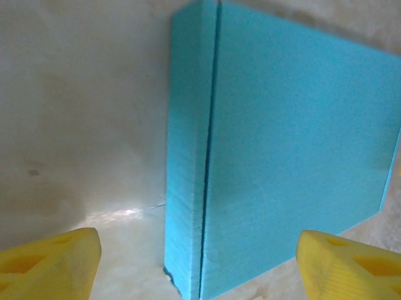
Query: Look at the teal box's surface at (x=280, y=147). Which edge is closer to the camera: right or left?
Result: Left.
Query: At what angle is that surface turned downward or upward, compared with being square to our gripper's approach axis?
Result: Up by 10°.
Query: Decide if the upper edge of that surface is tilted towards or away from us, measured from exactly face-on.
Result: Towards.
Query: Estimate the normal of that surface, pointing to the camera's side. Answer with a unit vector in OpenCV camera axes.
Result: x=0.57, y=0.23, z=-0.79
